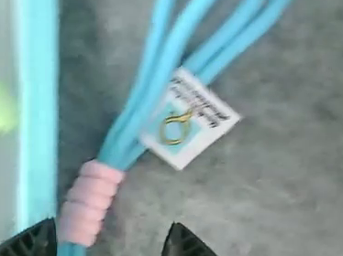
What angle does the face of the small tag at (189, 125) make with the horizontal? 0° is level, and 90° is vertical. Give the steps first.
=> Normal (right, down, forward): (0.14, 0.18, -0.97)
Up: (0.16, 0.09, -0.98)
Result: 6 deg
